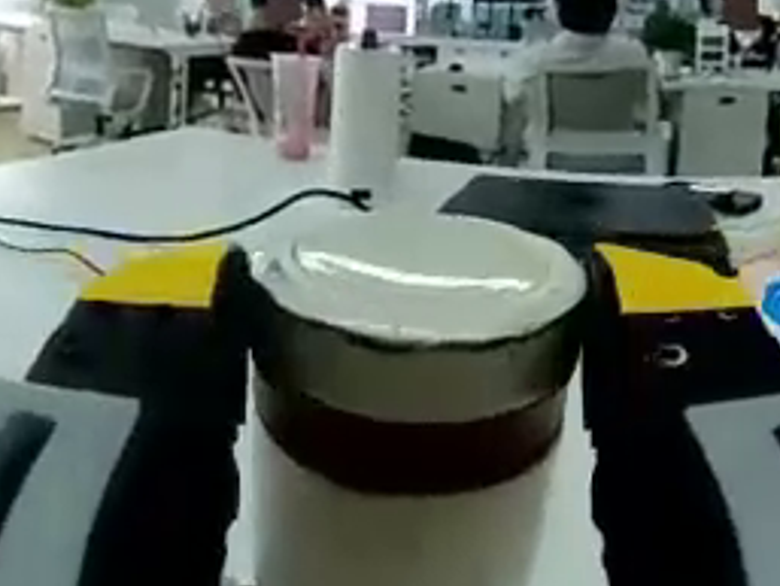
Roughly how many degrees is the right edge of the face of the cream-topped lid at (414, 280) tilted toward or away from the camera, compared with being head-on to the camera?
away by 3°
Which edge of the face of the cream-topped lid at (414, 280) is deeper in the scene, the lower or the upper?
upper
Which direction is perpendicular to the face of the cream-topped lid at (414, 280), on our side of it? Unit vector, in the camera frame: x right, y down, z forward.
[0.02, -0.78, -0.62]
